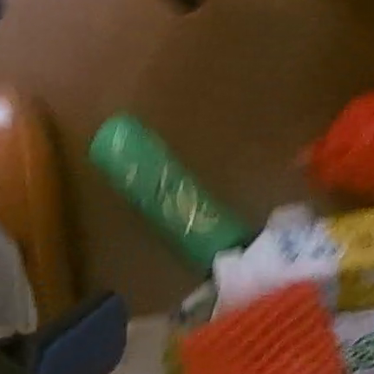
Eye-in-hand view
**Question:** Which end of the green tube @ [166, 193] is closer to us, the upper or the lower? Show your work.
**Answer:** Ends: upper [102, 125]; lower [231, 261]
Axis, lower to upper (right, down, forward): (-0.64, -0.65, 0.42)
Result: Lower

